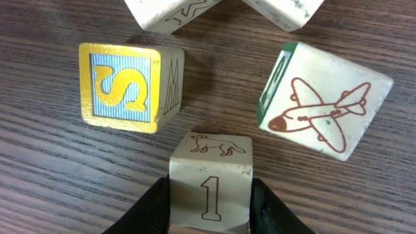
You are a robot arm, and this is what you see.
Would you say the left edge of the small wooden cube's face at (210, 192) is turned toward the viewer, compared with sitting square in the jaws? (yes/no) no
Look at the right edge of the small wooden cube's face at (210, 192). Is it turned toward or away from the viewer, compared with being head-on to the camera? toward
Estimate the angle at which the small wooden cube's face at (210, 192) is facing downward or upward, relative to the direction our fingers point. 12° up
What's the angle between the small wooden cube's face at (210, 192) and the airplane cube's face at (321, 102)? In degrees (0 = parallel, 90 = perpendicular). 1°
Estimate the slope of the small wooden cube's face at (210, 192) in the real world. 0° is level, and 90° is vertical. 1°
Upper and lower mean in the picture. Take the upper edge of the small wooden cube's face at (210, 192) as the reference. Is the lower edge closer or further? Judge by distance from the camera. further
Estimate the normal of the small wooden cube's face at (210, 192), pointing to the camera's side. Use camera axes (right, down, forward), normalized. (-0.16, 0.28, -0.95)
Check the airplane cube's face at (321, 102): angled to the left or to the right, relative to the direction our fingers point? left
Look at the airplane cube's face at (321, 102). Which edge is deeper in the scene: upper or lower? lower
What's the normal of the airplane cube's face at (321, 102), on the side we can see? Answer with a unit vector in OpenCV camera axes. (-0.17, 0.30, -0.94)
